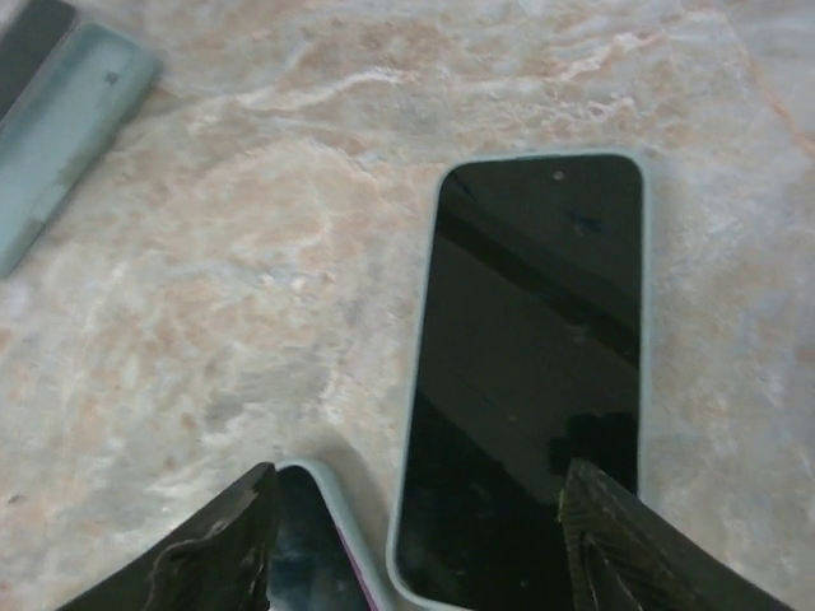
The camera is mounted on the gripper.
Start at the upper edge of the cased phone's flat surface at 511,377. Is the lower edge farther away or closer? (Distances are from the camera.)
Closer

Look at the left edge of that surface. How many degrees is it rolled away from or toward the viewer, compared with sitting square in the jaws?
17° away

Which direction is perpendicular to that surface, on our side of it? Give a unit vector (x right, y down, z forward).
[-0.31, -0.28, -0.91]

